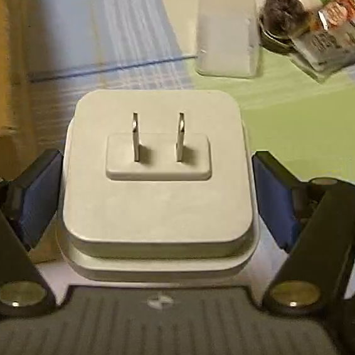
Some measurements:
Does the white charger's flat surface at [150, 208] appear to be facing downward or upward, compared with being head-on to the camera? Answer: Up
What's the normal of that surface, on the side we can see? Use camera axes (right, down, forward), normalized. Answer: x=0.03, y=-0.50, z=-0.87
